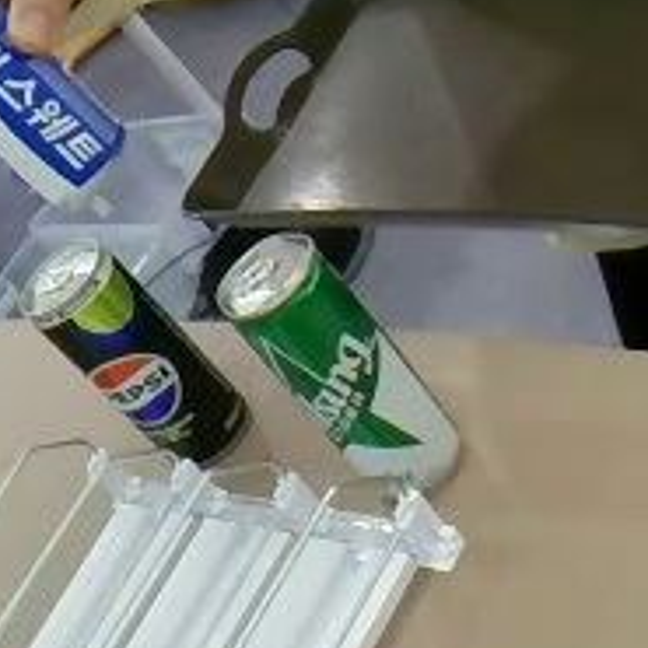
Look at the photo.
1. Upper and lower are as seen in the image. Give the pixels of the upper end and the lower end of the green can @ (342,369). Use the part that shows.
(244,255) and (436,485)
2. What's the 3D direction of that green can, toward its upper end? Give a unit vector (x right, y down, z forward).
[-0.59, -0.70, -0.39]
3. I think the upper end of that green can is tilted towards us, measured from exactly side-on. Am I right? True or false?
true
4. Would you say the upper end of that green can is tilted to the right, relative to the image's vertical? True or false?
false
